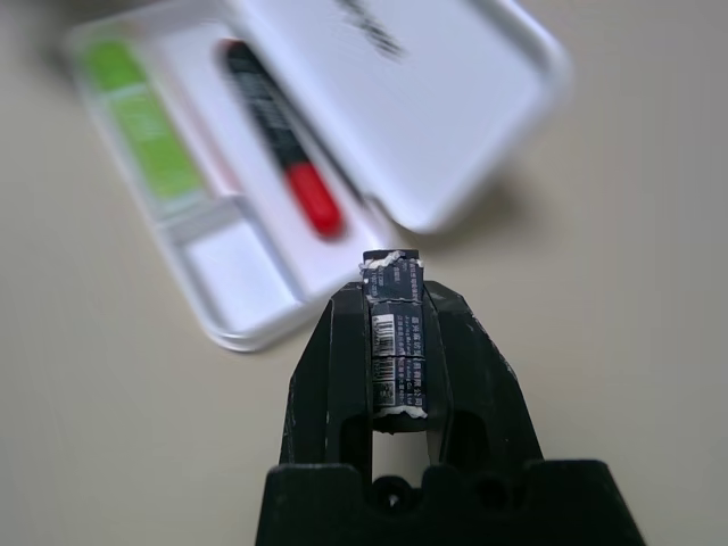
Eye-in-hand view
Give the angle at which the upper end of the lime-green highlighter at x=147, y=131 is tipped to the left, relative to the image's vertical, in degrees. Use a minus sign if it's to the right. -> 28
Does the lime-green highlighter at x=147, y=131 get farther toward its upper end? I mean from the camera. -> Yes
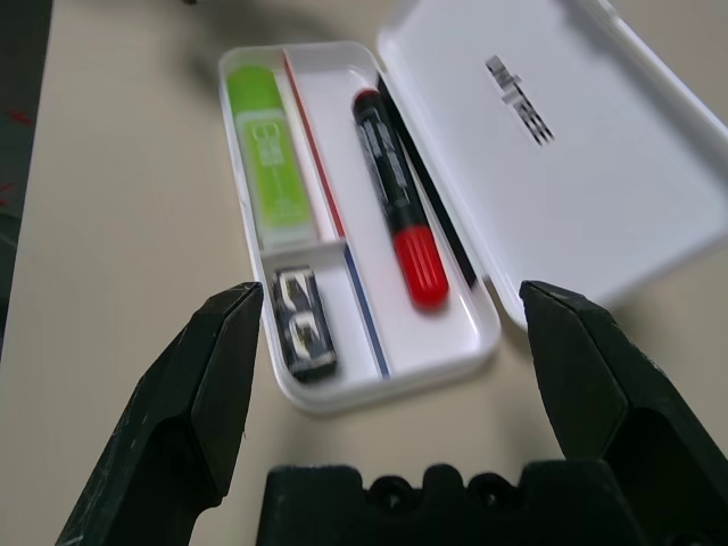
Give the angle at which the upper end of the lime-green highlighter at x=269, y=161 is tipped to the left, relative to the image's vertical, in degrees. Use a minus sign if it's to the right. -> 14
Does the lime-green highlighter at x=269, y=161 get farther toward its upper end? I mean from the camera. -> Yes
